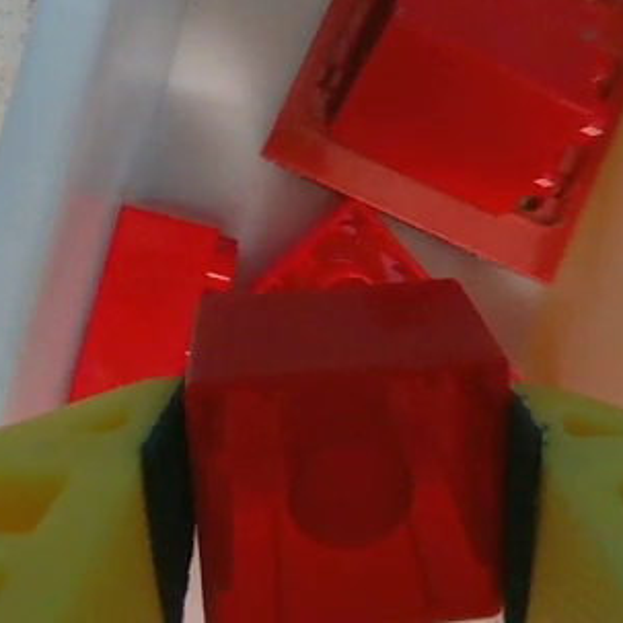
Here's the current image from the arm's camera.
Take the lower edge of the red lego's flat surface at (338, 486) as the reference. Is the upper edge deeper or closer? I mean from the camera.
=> closer
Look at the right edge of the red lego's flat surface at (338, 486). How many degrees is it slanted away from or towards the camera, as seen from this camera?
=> away from the camera by 6°
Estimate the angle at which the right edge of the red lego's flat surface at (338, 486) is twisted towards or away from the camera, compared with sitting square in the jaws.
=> away from the camera by 6°
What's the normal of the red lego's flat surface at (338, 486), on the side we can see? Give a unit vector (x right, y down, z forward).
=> (0.07, 0.27, -0.96)
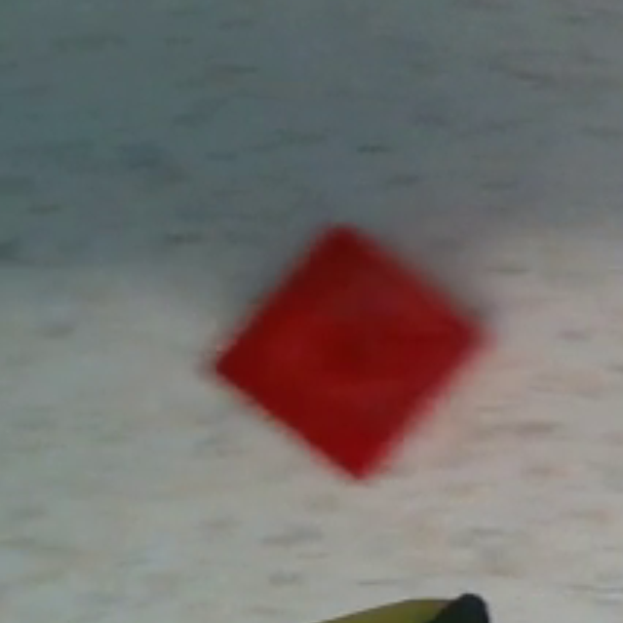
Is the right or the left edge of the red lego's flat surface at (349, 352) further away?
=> the left edge
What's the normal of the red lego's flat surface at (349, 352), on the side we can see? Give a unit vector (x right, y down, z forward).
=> (-0.27, 0.00, -0.96)
